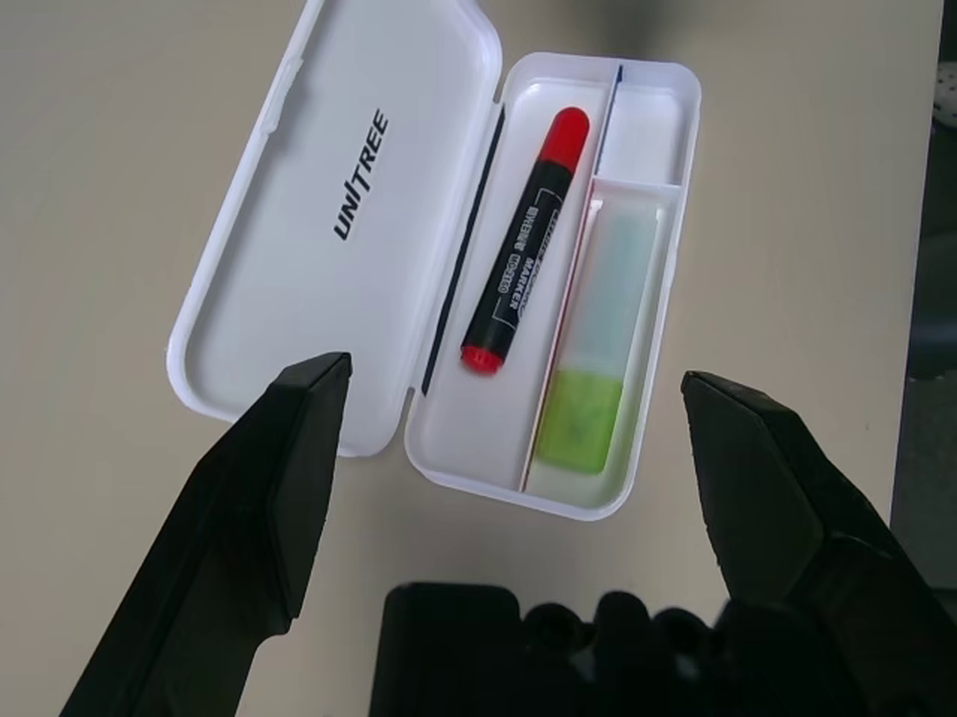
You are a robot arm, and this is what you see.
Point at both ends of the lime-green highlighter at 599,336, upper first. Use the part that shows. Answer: 632,198 and 567,468
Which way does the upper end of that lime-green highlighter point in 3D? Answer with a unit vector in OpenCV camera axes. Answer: [0.28, -0.89, 0.37]
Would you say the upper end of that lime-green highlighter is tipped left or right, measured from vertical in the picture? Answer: Right.
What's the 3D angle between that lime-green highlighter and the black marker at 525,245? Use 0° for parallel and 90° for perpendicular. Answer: 7°.
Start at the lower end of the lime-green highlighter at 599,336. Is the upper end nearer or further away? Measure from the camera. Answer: Further away.
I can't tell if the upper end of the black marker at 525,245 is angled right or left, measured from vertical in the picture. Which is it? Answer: Right.
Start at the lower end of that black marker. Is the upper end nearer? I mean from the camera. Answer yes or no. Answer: No.
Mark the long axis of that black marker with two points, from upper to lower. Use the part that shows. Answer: 580,109 and 475,371
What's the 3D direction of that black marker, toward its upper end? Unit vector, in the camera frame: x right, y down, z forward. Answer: [0.36, -0.89, 0.27]
